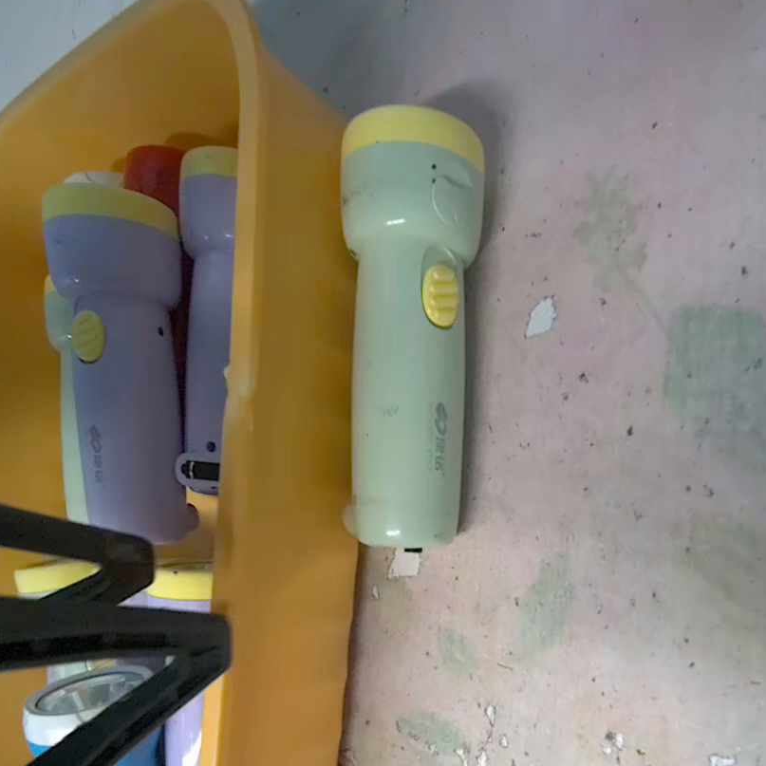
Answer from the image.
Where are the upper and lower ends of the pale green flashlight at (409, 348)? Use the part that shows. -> (408, 105) and (410, 548)
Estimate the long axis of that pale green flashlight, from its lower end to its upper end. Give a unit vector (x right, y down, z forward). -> x=0.01, y=-0.98, z=0.18
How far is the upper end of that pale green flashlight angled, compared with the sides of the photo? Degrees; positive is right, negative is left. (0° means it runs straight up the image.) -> 0
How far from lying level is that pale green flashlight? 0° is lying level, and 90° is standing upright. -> 4 degrees
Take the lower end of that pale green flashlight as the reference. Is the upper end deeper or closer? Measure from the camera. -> Deeper
